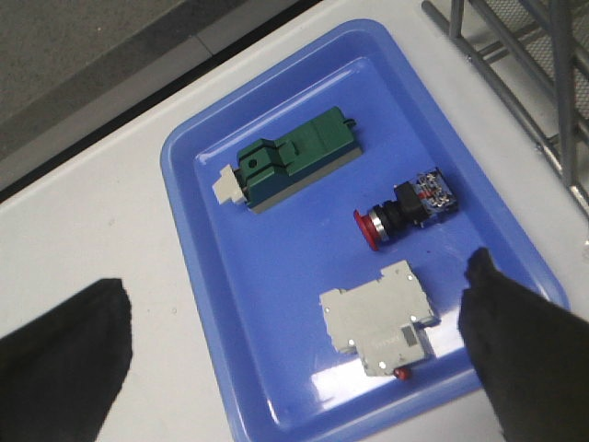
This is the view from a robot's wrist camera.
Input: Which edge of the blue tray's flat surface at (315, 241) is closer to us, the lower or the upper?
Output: Lower.
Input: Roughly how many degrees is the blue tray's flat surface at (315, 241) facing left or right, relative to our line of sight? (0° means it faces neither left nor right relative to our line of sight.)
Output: 20 degrees left.
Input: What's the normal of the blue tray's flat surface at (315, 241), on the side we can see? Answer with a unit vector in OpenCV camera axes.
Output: [-0.38, -0.30, -0.88]
